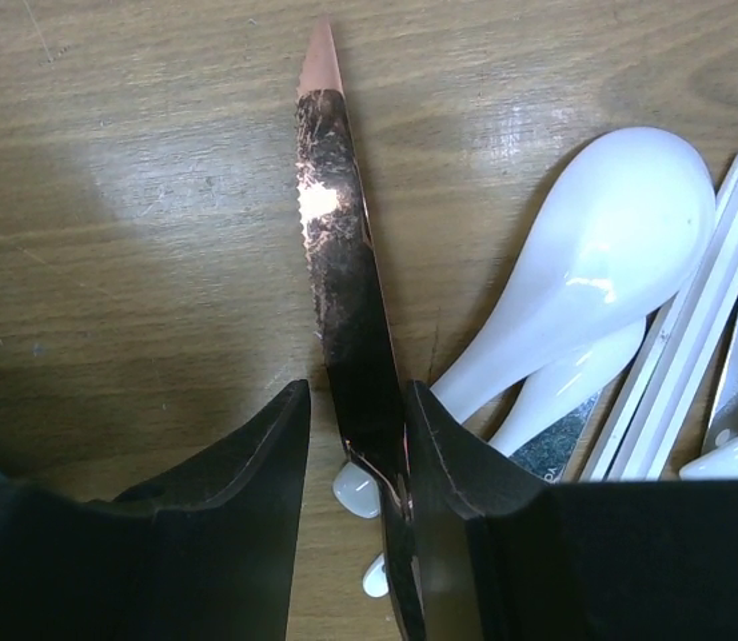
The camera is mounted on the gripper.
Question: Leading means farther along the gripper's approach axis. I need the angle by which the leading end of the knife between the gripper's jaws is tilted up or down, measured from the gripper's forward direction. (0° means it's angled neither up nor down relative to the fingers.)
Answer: Up by 50°

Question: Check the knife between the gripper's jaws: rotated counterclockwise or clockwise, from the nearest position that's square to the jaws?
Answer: Counterclockwise

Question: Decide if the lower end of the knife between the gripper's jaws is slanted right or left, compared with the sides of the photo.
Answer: Right

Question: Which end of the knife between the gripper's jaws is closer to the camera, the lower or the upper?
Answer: The upper end

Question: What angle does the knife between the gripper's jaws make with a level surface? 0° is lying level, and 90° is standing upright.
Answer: 5°

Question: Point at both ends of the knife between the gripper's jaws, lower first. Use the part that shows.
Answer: 414,640 and 298,22

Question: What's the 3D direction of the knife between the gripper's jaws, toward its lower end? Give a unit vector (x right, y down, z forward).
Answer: x=0.18, y=0.97, z=0.17

